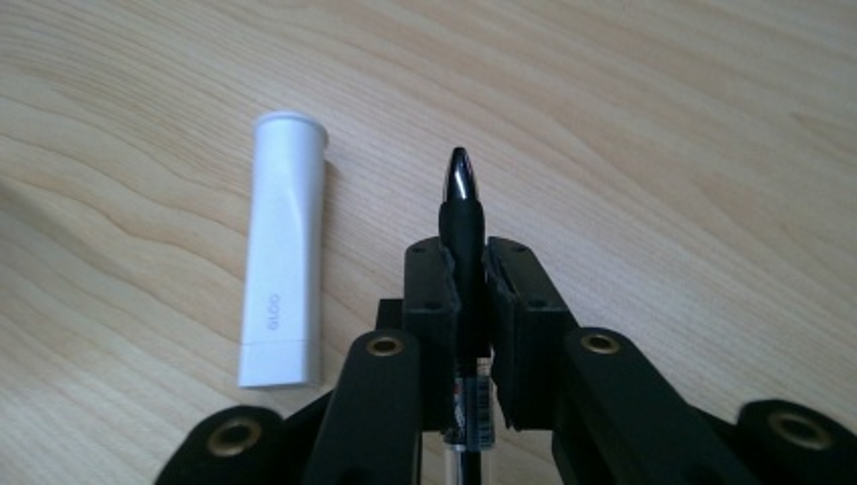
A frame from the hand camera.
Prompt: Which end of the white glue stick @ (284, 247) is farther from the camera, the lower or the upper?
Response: The upper end.

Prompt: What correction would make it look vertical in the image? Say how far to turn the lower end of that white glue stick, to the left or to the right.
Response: Turn it to the right by 3°.

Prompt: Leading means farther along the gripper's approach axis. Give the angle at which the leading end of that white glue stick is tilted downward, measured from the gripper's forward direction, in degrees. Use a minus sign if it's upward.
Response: -51

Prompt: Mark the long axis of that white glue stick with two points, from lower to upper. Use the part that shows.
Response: (278, 386) and (291, 111)

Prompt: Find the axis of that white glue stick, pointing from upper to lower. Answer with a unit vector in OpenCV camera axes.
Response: [0.07, 0.93, -0.36]

